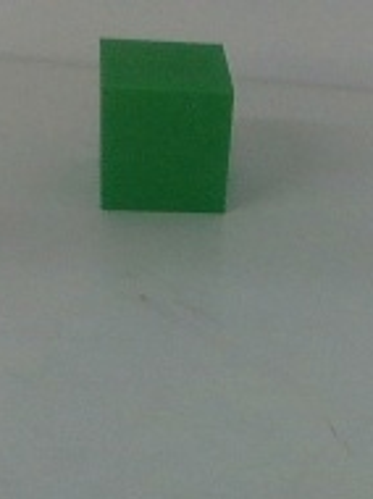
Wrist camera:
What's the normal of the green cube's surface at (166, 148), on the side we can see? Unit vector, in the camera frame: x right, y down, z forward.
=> x=0.01, y=0.55, z=-0.83
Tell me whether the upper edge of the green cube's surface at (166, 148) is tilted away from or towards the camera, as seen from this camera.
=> Towards the camera.
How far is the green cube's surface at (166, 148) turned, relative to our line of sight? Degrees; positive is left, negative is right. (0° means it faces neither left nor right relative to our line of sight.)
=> 0
